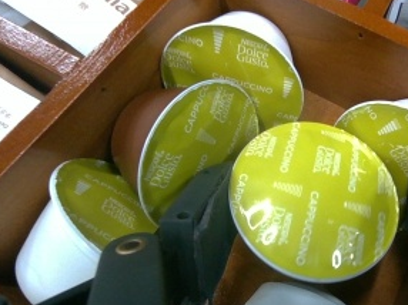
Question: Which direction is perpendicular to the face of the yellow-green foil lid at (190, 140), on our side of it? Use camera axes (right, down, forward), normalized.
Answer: (0.68, 0.23, -0.70)

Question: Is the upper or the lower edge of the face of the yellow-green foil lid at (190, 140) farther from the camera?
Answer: lower

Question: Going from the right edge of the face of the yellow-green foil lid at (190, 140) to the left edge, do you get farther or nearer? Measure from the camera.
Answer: nearer

